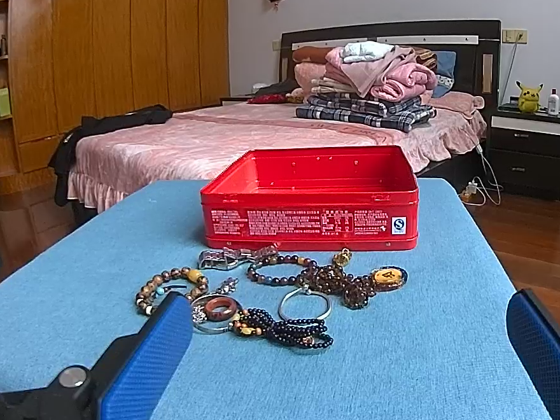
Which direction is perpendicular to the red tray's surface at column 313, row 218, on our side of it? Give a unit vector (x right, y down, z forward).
[-0.20, 0.34, -0.92]
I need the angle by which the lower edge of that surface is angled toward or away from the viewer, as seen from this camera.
22° away from the viewer
